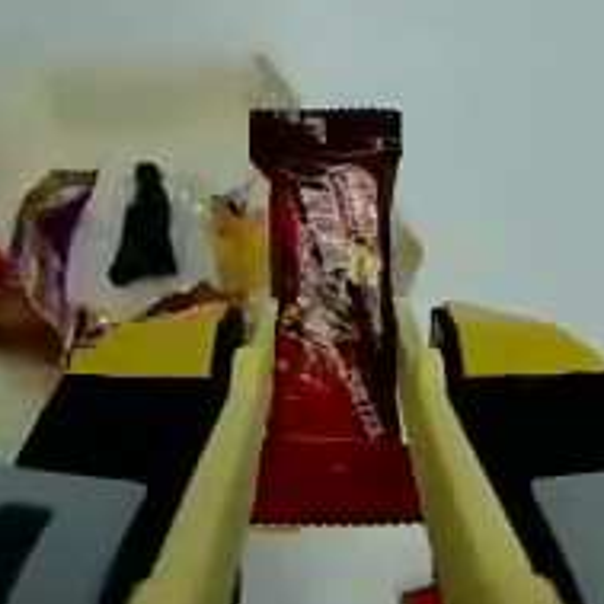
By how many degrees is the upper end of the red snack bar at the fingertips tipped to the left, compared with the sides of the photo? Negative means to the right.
2
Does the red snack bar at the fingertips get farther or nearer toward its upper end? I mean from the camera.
farther
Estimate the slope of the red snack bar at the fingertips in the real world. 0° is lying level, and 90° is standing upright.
6°
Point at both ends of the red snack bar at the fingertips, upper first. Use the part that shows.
(325, 109) and (341, 526)
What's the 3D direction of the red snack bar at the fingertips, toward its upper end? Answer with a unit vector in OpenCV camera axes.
[-0.01, -0.90, 0.43]
